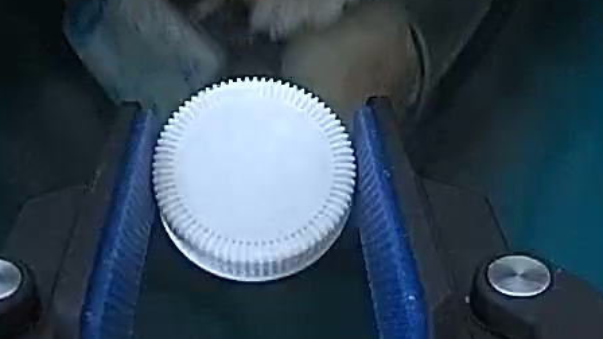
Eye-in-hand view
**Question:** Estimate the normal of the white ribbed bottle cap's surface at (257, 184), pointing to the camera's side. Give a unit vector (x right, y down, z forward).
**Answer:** x=0.04, y=-0.30, z=-0.95

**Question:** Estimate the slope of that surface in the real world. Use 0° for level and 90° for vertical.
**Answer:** 26 degrees.

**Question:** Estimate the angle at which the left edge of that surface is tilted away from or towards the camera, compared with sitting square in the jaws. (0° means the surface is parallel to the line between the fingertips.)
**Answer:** Away by 1 degree.

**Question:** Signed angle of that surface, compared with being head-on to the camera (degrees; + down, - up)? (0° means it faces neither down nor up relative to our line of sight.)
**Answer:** -17

